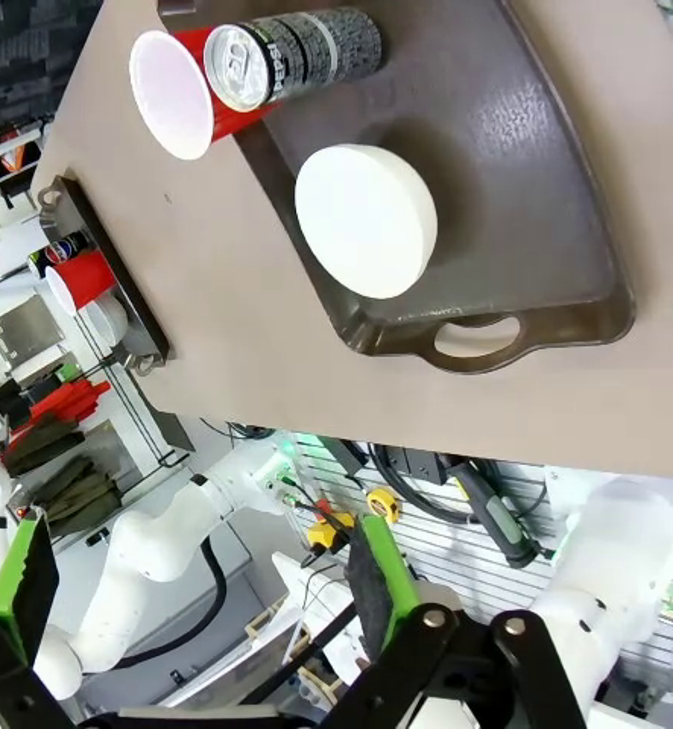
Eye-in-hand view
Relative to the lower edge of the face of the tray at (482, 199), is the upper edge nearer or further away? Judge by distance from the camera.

nearer

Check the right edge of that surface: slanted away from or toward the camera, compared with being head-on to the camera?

toward the camera

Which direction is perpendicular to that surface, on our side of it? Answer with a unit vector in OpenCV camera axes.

[-0.66, 0.53, -0.54]

